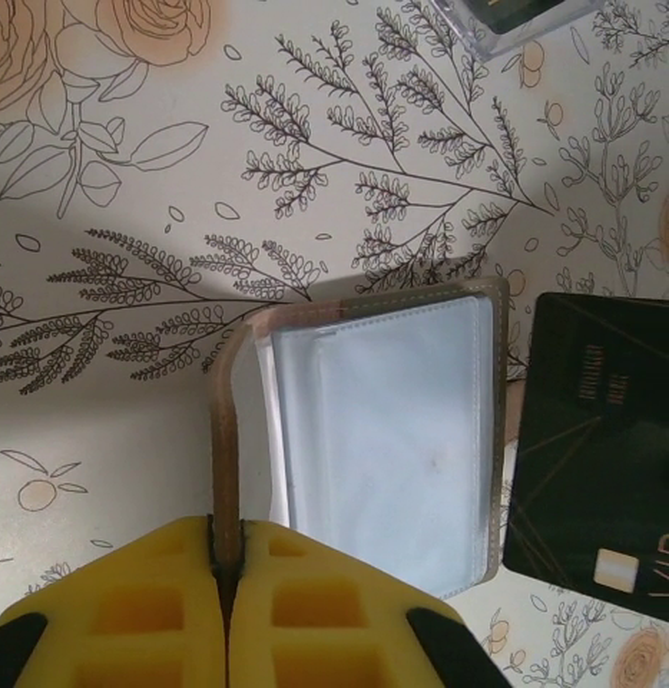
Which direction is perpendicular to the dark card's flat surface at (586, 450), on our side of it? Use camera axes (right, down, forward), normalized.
[-0.51, 0.16, -0.85]
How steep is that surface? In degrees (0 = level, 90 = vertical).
66 degrees.
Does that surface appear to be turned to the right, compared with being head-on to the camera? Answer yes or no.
No.
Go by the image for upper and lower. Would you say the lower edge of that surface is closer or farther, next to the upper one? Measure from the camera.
Farther.
